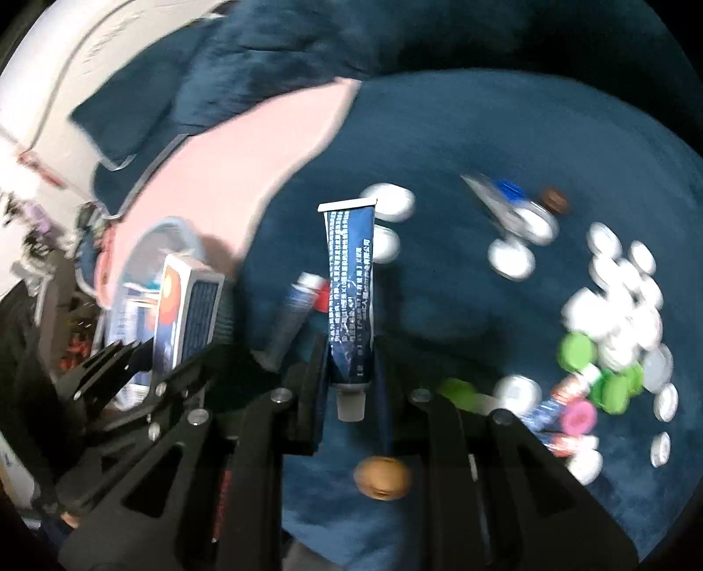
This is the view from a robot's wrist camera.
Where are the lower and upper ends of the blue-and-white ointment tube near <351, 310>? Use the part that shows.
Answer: <352, 421> and <349, 197>
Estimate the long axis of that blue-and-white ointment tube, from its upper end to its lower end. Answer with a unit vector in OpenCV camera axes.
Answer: (0.01, 0.99, -0.13)
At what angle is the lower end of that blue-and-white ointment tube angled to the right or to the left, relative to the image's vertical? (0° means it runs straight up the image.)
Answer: right by 1°
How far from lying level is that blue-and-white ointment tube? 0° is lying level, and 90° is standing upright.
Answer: 12°
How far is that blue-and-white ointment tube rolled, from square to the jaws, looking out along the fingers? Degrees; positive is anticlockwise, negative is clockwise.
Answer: 1
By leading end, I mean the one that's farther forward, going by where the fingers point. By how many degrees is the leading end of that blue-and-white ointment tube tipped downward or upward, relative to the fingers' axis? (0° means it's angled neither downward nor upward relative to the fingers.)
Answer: up by 68°
